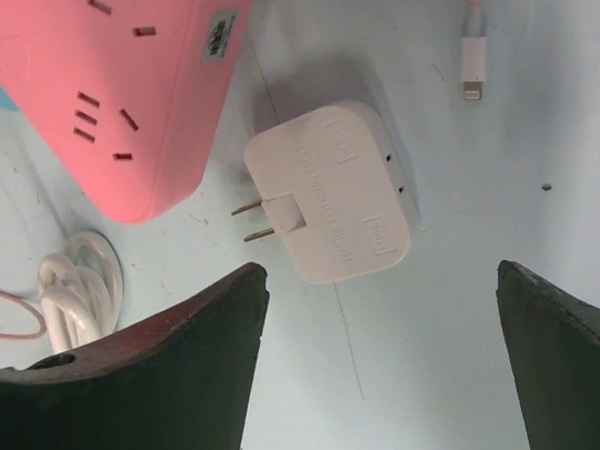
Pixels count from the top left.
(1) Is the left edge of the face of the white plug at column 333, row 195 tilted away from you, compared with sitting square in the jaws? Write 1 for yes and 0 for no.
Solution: 1
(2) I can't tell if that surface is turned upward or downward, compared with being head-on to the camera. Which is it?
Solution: Down
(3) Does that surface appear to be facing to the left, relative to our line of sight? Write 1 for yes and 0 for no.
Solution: 1
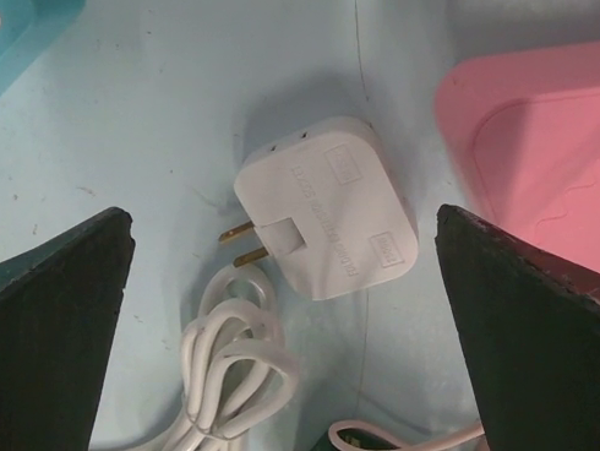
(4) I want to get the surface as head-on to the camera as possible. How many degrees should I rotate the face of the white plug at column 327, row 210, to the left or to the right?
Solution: Turn it right by 7°
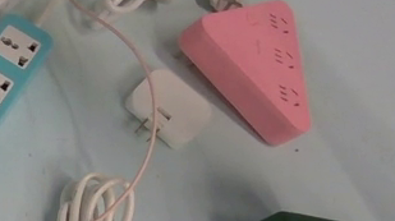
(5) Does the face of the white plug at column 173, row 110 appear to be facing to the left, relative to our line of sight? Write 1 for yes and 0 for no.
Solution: 0
